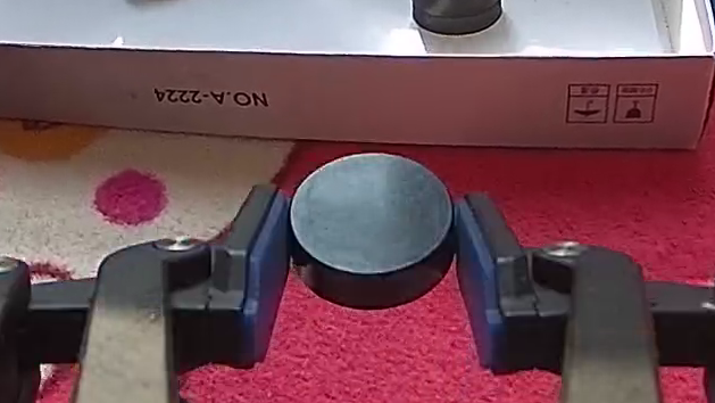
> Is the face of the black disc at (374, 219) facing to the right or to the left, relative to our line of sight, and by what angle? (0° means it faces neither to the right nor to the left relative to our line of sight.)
2 degrees left
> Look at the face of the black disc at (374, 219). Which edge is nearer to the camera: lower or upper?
lower
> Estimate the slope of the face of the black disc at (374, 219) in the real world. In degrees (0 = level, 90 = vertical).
4 degrees
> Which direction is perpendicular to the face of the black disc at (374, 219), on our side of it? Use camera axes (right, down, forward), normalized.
[-0.04, -0.68, -0.73]
